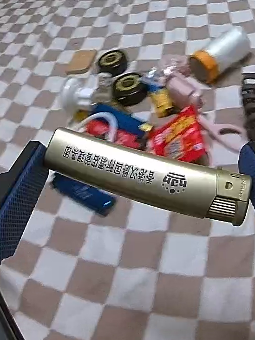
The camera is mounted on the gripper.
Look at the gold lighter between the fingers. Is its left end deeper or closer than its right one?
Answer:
Deeper.
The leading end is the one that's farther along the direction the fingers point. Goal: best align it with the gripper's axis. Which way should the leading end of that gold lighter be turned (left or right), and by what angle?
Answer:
Turn it right by 71 deg.
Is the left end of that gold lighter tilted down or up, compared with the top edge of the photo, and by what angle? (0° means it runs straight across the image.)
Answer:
Up by 17 deg.
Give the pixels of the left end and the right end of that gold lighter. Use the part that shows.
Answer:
x=48, y=142 and x=247, y=205
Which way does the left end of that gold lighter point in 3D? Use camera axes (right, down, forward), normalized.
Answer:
x=-0.92, y=-0.31, z=0.24
